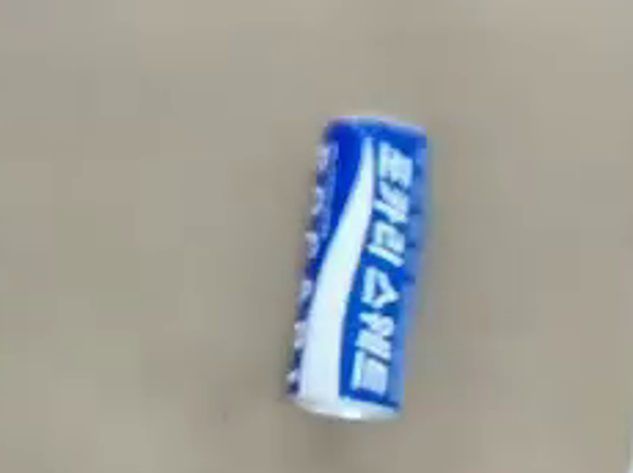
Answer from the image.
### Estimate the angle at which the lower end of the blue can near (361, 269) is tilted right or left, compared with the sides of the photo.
6 degrees left

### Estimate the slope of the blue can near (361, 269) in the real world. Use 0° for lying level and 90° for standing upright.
1 degree

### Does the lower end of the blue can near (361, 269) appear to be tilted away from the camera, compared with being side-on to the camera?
No

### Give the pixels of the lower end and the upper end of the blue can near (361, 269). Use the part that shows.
(342, 418) and (375, 119)

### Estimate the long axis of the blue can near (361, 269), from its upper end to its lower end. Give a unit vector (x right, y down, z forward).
x=-0.12, y=0.96, z=-0.27

